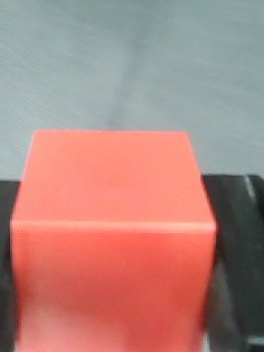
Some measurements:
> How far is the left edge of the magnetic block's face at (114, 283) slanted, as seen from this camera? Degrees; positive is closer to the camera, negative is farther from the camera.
0
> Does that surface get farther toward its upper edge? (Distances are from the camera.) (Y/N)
N
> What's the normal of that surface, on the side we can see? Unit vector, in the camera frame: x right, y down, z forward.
(0.02, 0.56, -0.83)
